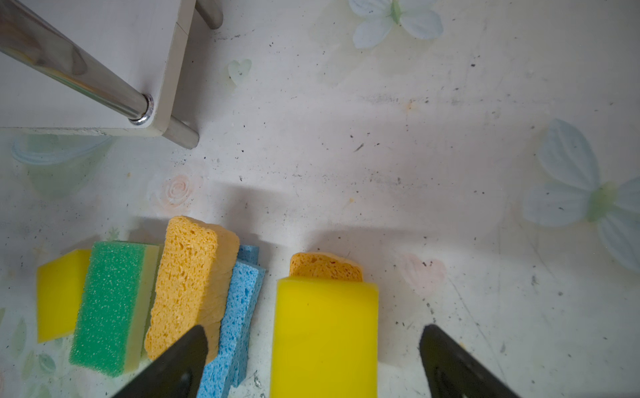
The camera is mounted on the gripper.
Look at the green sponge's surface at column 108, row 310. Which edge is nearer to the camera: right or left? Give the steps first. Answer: Normal (right, down, forward): x=-0.23, y=-0.21, z=-0.95
Result: The right edge.
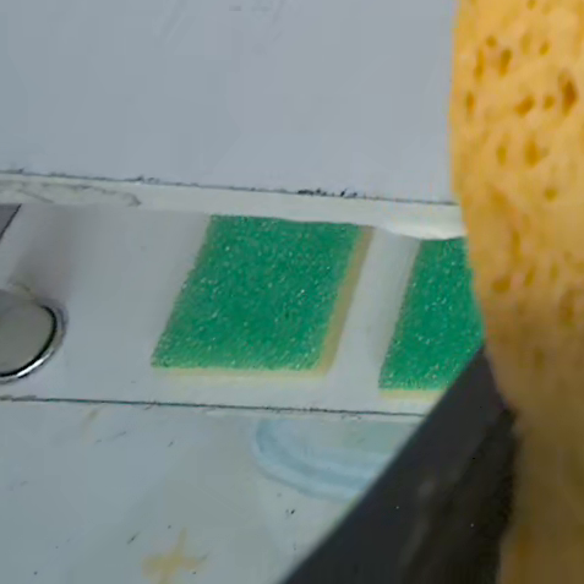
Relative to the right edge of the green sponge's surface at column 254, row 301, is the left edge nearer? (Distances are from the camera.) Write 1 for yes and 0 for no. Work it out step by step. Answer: Normal (right, down, forward): x=-0.27, y=-0.24, z=-0.93
Result: 0
